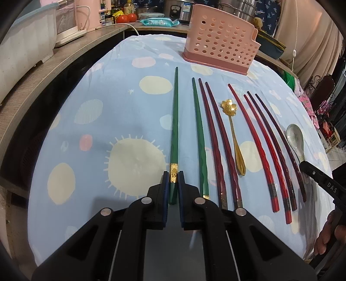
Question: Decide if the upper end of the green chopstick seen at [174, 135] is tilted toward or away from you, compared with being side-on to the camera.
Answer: Away from me

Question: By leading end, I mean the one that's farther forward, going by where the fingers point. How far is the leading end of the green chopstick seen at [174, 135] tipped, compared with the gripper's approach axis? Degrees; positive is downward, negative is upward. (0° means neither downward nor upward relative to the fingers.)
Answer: -42

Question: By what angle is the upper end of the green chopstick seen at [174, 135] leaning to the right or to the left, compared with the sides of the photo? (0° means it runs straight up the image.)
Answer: To the right by 2°

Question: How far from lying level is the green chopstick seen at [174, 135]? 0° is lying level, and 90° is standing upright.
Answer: 1°

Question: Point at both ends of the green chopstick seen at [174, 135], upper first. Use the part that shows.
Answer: [176, 66] and [172, 204]

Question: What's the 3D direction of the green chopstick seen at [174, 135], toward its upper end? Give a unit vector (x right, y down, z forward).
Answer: (0.03, -0.84, 0.54)

